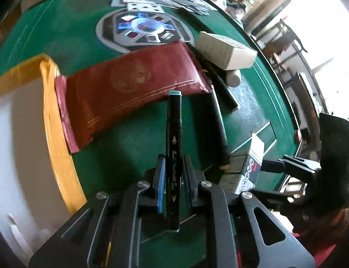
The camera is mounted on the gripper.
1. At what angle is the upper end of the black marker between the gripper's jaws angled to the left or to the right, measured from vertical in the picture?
1 degree right.
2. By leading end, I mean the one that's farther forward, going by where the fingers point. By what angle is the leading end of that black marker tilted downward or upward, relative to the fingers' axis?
71 degrees up.
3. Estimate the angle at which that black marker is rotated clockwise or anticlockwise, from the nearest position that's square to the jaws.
0 degrees.
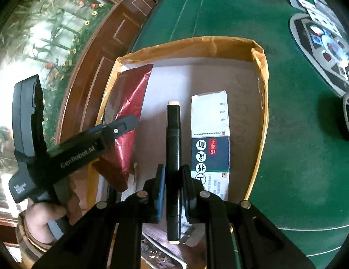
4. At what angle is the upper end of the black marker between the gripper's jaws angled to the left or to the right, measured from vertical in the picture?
0 degrees.
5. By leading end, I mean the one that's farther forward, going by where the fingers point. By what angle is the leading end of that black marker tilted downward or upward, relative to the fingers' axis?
59 degrees up.
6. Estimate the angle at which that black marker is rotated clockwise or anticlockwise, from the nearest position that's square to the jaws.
0 degrees.
